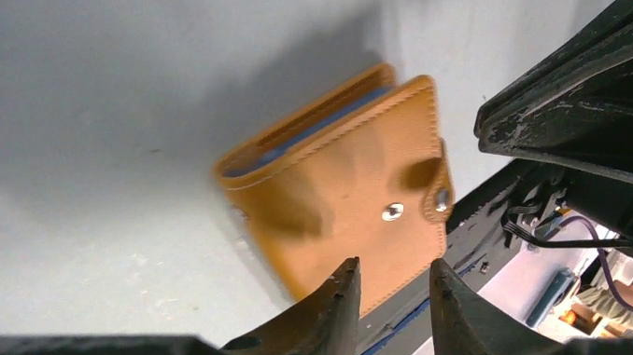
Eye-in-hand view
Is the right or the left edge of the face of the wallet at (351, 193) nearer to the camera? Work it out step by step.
Normal (right, down, forward): (0.45, 0.48, -0.75)
Result: the left edge
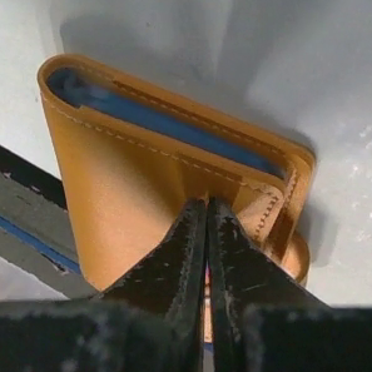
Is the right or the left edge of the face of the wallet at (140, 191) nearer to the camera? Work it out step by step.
Normal (right, down, forward): (-0.41, 0.71, -0.58)
Result: the right edge
